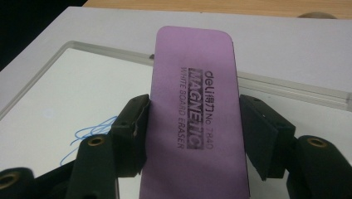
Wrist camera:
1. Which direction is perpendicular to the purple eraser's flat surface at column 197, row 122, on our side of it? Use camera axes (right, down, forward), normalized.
x=0.02, y=-0.39, z=-0.92
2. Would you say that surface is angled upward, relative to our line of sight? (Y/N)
Y
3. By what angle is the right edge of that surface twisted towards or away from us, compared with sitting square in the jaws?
Away by 1°.
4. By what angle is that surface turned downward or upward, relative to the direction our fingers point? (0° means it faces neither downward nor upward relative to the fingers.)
Up by 41°.
